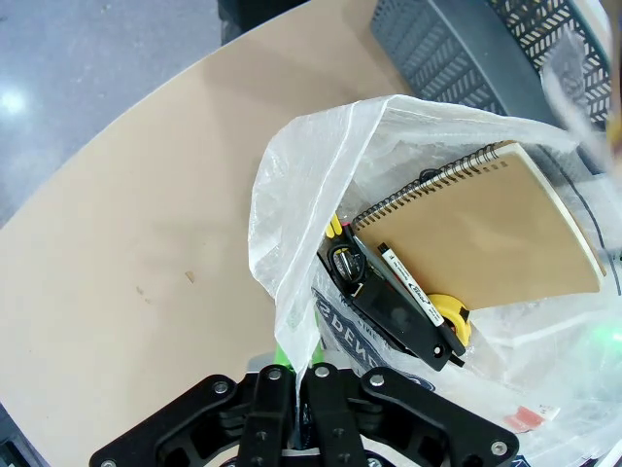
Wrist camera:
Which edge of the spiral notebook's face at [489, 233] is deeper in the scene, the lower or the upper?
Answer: Lower
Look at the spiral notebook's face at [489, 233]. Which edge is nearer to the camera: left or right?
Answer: Right
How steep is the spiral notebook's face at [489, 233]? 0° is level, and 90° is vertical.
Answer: 68 deg
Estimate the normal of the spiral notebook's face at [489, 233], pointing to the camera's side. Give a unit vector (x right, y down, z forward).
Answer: x=-0.59, y=0.69, z=-0.43
